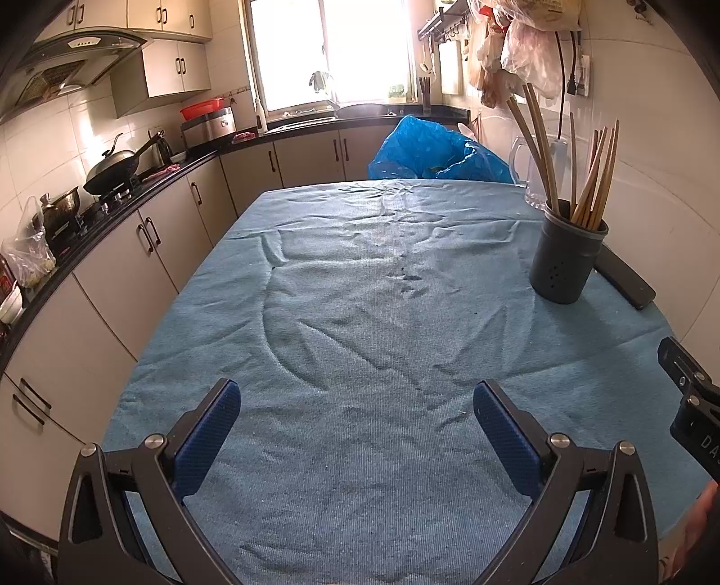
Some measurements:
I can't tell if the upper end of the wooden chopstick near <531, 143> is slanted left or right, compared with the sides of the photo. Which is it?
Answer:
Left
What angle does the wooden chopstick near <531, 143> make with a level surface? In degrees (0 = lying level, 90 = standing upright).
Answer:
60°
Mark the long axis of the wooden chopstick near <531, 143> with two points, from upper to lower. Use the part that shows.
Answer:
<508, 95> and <549, 193>
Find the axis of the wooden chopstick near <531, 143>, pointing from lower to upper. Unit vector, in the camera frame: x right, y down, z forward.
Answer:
(-0.45, -0.84, -0.29)
